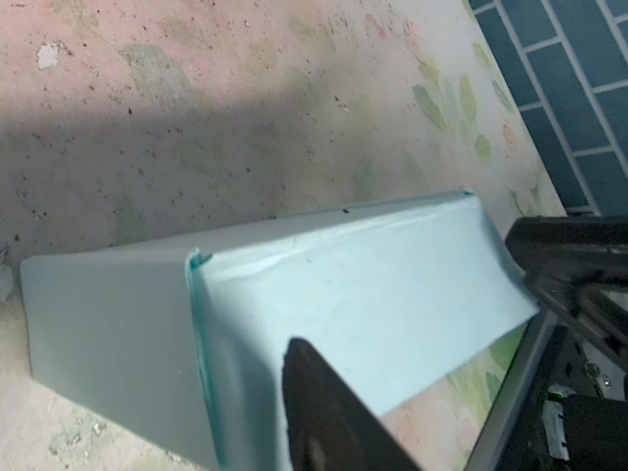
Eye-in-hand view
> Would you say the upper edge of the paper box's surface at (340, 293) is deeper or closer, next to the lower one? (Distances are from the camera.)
Deeper.
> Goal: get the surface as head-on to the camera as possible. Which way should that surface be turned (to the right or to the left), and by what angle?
Turn it 53° to the left.
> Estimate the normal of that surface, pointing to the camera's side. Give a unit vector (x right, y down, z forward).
x=0.77, y=-0.18, z=-0.61
